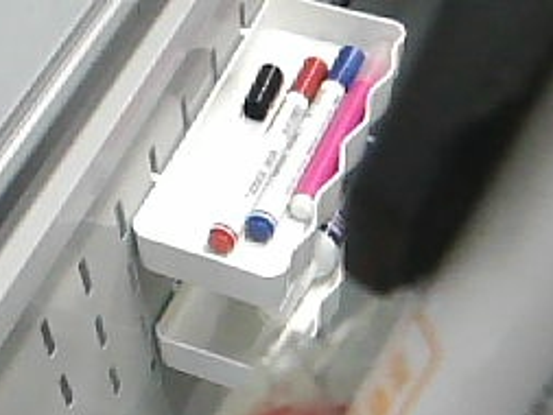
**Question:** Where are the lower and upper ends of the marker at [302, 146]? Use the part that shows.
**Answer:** [251, 239] and [357, 47]

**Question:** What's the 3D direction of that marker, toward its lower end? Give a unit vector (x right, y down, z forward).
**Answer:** [-0.38, 0.67, -0.64]

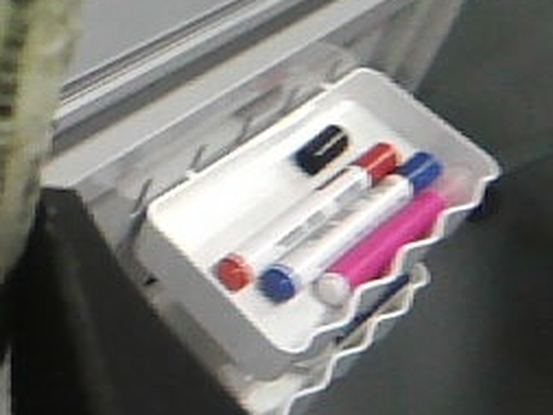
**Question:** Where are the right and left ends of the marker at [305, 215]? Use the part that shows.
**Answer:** [394, 150] and [219, 280]

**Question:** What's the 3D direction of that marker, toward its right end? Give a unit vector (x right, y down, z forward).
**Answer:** [0.56, -0.42, 0.71]

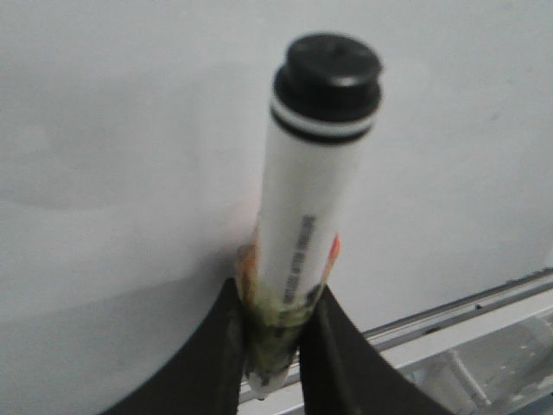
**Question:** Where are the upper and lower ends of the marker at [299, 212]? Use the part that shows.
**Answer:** [340, 35] and [258, 395]

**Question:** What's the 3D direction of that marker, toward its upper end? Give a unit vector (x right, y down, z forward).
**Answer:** [0.11, -0.66, -0.74]

